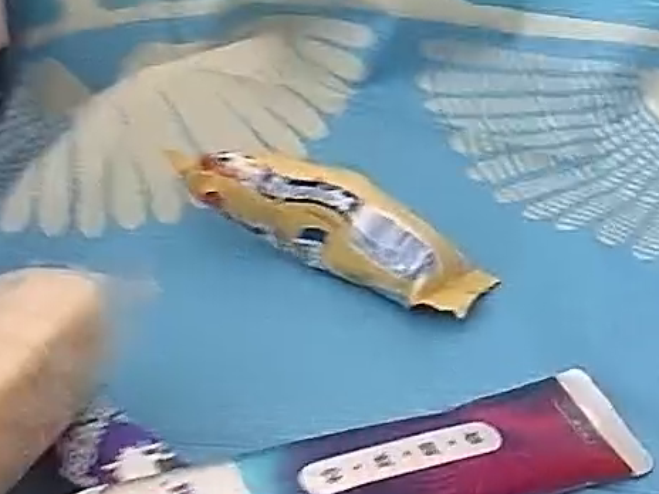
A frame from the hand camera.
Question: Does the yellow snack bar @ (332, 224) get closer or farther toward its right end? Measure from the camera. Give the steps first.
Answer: Ends: right (488, 301); left (173, 156)
Axis, left to right (right, down, forward): [0.84, 0.40, -0.38]
Result: Closer.

